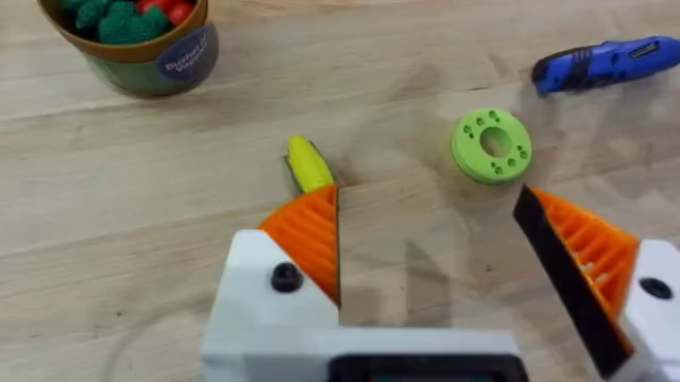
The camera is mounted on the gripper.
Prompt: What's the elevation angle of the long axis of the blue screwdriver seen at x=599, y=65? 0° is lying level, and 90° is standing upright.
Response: 10 degrees.

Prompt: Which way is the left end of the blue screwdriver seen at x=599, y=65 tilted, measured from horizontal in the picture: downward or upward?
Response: Down.

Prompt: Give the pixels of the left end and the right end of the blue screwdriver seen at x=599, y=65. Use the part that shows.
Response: x=531, y=75 and x=679, y=53

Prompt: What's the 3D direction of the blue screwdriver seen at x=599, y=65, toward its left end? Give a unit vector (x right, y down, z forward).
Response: x=-0.99, y=0.16, z=-0.04

